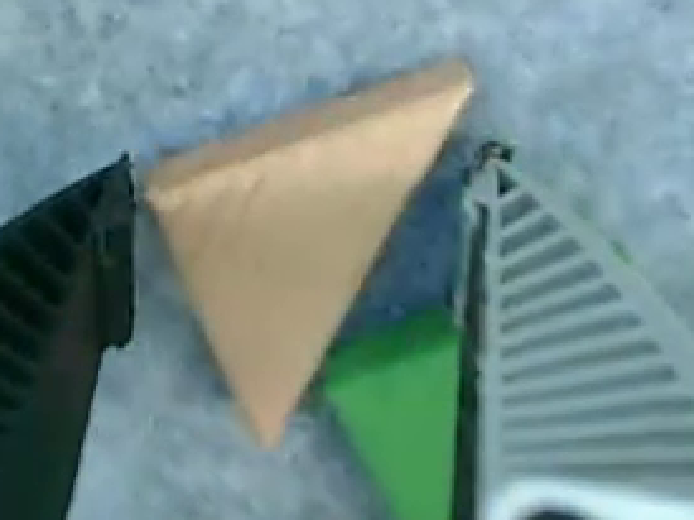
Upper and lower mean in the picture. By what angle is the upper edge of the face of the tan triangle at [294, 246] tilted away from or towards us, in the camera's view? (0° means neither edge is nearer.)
30° towards.
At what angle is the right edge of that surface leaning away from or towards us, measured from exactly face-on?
0°.
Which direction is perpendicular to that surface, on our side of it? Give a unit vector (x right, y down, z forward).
x=0.05, y=0.52, z=-0.86
